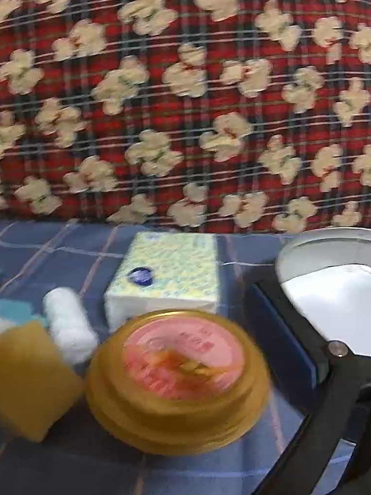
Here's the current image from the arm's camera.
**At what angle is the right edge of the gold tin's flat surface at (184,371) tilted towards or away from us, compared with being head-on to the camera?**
7 degrees away.

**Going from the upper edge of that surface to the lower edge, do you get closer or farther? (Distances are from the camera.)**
Closer.

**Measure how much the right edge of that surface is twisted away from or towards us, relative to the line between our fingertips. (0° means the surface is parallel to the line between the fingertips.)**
1 degree towards.

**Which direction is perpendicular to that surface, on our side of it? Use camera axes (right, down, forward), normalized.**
[0.06, -0.90, -0.44]

